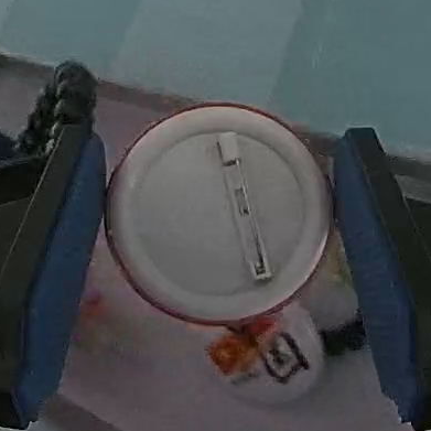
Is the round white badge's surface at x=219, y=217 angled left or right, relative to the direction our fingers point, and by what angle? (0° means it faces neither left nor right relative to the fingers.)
Right by 2 degrees.

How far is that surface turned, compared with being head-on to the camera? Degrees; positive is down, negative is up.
-5

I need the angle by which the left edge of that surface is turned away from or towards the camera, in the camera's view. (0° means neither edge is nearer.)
Towards by 1 degree.

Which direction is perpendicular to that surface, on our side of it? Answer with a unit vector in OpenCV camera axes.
[0.01, -0.10, -1.00]

